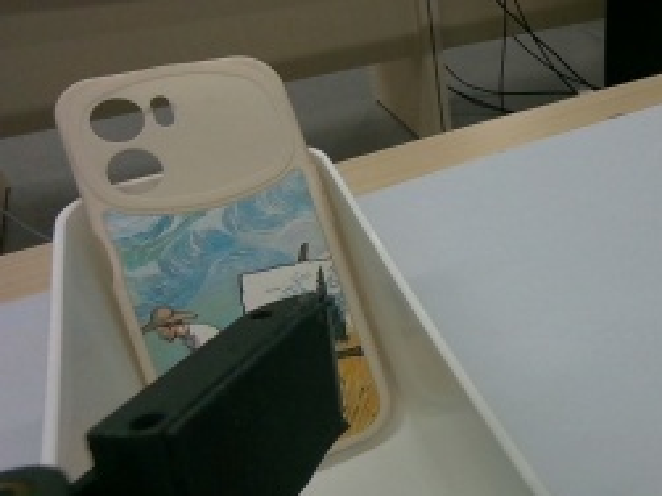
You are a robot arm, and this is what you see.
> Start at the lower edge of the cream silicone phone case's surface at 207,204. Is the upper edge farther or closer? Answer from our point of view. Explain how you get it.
Normal (right, down, forward): [-0.03, -0.19, -0.98]
Result: farther
